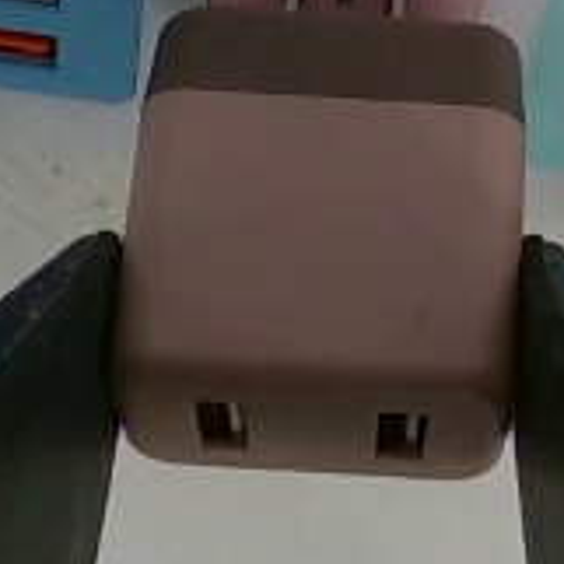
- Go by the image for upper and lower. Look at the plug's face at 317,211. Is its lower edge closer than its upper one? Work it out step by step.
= Normal (right, down, forward): x=-0.03, y=-0.44, z=-0.90
Result: yes
